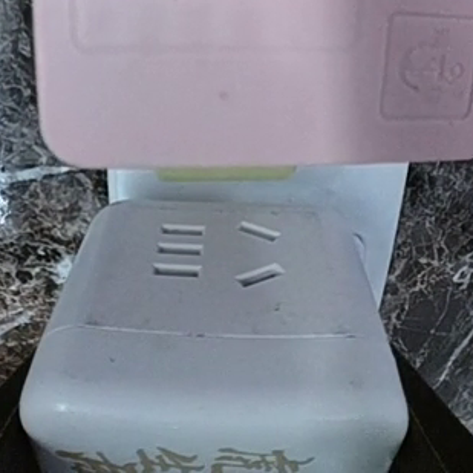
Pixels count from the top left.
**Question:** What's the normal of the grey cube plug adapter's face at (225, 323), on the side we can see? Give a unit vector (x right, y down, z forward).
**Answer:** [0.05, -0.81, -0.58]

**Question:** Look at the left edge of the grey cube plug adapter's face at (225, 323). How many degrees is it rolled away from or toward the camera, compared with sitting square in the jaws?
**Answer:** 2° toward the camera

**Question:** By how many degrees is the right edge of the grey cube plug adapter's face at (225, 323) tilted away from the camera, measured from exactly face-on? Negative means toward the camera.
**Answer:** 4

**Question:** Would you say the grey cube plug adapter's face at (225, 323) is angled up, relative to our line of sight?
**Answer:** yes

